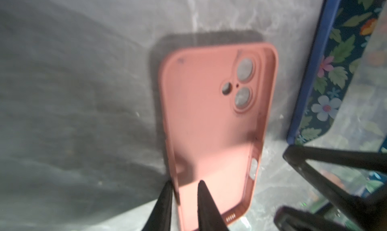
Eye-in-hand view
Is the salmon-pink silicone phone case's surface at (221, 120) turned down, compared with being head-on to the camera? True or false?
true
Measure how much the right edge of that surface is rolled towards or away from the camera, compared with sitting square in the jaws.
23° away from the camera
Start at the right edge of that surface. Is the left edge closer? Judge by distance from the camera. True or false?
true
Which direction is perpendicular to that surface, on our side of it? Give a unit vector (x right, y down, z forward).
x=0.44, y=0.36, z=-0.82
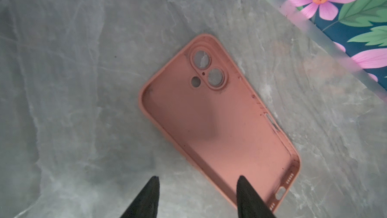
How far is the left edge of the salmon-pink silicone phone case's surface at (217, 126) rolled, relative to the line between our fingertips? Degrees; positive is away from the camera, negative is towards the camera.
-16
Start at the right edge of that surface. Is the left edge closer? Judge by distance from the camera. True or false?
true
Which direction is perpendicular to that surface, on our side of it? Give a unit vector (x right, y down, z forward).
x=0.26, y=0.04, z=-0.97
